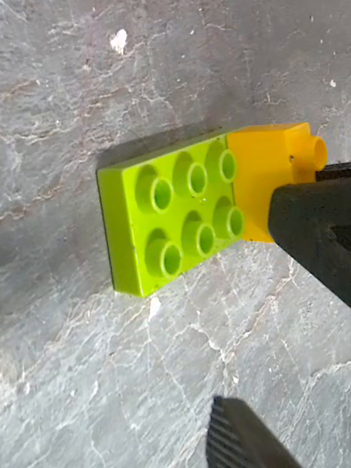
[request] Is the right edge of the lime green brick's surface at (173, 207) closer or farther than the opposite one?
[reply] Farther.
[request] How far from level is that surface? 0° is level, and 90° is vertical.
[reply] 7°.
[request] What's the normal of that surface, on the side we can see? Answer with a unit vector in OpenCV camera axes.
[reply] x=0.73, y=0.07, z=-0.68
